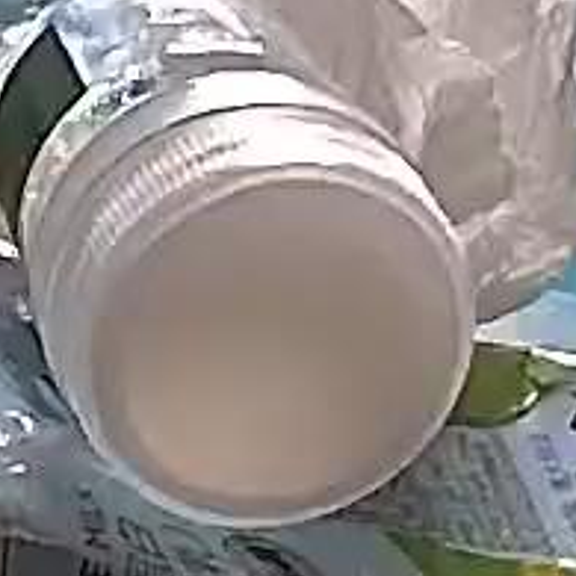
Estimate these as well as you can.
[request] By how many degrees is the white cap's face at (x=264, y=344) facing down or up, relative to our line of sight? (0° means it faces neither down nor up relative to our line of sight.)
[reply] Down by 25 deg.
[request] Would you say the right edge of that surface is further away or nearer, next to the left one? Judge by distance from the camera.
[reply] Further away.
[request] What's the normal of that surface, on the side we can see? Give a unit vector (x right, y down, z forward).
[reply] (0.27, 0.38, -0.88)
